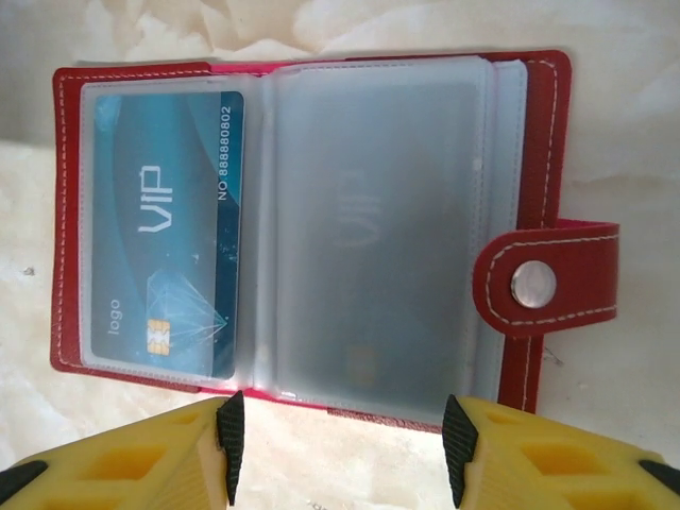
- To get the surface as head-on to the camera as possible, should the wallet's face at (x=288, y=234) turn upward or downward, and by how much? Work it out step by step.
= Normal (right, down, forward): x=-0.26, y=0.08, z=-0.96
Result: Turn it 2 deg up.
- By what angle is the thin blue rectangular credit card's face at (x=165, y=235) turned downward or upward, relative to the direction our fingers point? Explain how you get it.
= Normal (right, down, forward): x=-0.27, y=0.06, z=-0.96
Fingers: x=0.00, y=-0.43, z=0.91
Result: 21 deg up.
